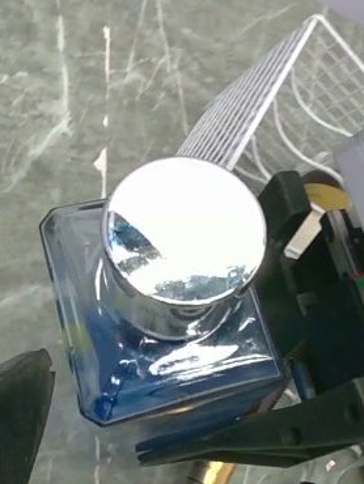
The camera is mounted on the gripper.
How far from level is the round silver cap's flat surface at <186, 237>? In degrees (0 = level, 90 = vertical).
20°.
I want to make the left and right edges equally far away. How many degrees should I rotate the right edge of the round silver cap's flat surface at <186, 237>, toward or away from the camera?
Turn it 13° toward the camera.
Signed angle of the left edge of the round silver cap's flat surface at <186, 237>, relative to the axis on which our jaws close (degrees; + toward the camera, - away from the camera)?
17
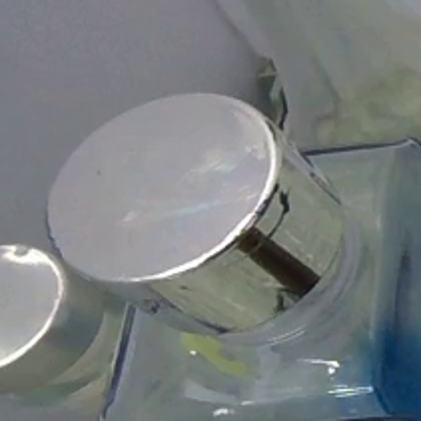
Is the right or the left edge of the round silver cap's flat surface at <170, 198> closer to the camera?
The right edge.
